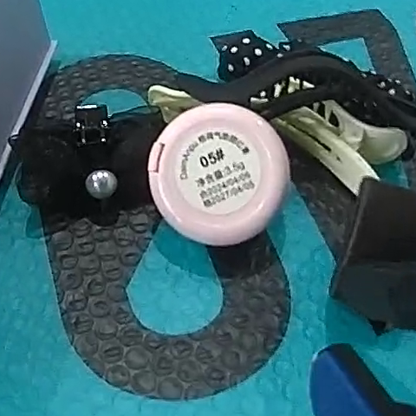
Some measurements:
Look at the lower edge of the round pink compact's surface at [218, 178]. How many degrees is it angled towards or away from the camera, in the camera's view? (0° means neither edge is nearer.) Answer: Towards by 5 degrees.
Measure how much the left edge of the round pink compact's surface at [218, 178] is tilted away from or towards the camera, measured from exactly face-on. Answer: 0 degrees.
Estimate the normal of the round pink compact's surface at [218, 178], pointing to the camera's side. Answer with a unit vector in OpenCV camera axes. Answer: x=-0.02, y=-0.03, z=-1.00
